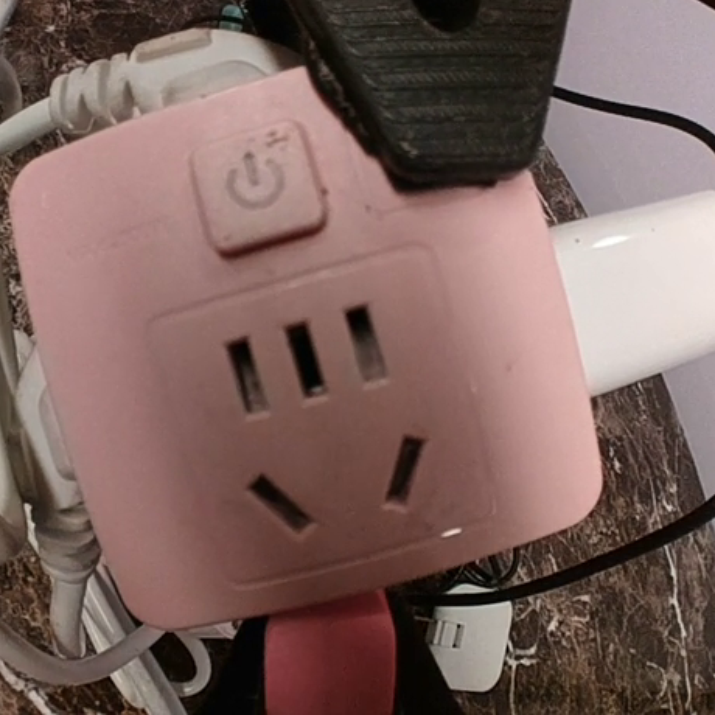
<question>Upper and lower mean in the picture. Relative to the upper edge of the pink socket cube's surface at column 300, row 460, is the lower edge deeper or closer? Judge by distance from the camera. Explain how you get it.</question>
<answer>Normal (right, down, forward): x=0.07, y=0.14, z=-0.99
Result: deeper</answer>
